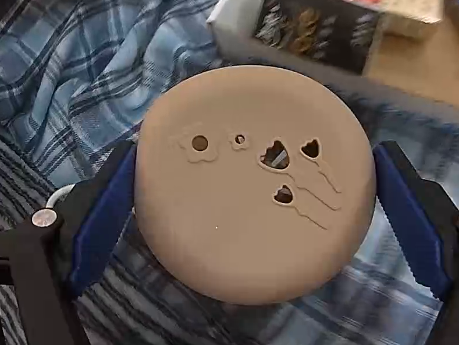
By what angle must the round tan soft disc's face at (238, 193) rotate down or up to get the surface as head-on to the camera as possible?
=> Turn it down by 5°
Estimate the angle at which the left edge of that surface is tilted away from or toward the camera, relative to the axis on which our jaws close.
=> Toward by 1°
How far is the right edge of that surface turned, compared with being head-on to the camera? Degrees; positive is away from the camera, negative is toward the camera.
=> -2
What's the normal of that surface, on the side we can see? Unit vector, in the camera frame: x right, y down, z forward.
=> [-0.05, -0.15, -0.99]
